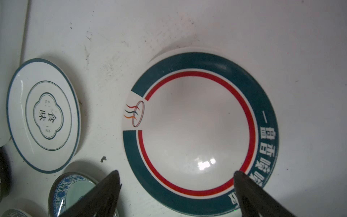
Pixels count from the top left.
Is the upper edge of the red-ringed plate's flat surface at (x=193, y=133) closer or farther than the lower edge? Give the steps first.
Normal (right, down, forward): x=-0.27, y=0.07, z=-0.96
Result: closer
